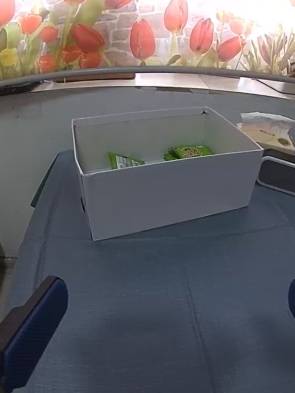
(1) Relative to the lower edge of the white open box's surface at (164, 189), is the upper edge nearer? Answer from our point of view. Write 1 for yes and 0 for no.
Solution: 1
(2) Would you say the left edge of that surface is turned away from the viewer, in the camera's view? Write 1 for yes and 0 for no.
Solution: 0
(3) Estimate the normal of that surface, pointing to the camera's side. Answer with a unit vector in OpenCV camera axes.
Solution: [0.31, 0.59, -0.75]
